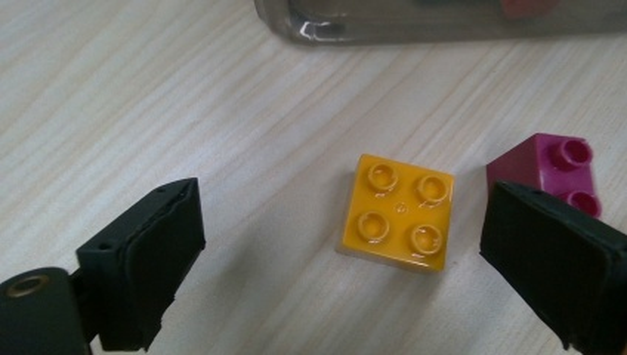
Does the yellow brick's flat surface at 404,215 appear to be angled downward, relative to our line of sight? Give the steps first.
Normal (right, down, forward): (0.02, -0.25, -0.97)
Result: no
